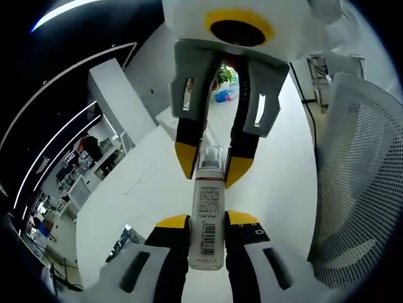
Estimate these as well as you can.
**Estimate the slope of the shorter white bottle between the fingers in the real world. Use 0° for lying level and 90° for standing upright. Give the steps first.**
Ends: upper (210, 146); lower (206, 270)
Axis, lower to upper (right, down, forward): [0.06, -0.78, 0.63]
Up: [-0.45, -0.75, -0.48]
Result: 15°

